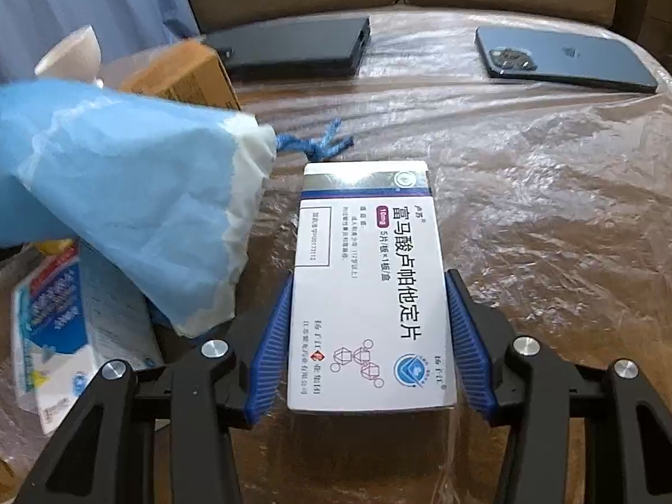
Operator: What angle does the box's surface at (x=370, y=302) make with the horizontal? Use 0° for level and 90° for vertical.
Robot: 7°.
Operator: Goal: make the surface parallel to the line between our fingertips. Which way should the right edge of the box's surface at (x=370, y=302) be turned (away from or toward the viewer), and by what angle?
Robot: Turn it away from the viewer by 1°.
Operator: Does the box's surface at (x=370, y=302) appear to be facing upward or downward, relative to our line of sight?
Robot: Up.
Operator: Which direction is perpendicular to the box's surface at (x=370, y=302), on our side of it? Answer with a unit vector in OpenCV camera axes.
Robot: x=-0.10, y=-0.43, z=-0.90
